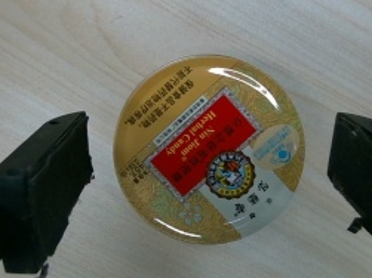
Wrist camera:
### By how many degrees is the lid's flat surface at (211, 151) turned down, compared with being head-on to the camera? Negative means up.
11

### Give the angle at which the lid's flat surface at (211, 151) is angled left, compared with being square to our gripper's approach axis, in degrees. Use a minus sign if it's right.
0

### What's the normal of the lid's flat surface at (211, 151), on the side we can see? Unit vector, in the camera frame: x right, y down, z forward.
(0.03, 0.15, -0.99)

